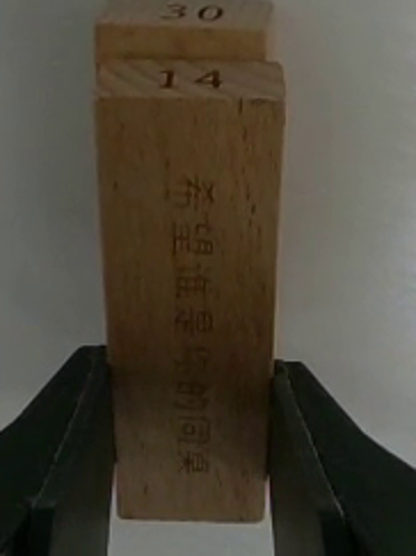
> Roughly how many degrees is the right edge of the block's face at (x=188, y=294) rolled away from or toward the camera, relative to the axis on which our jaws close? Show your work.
Normal (right, down, forward): [-0.02, 0.51, -0.86]
Line between the fingertips: [1.00, -0.01, 0.01]
Result: 2 degrees toward the camera
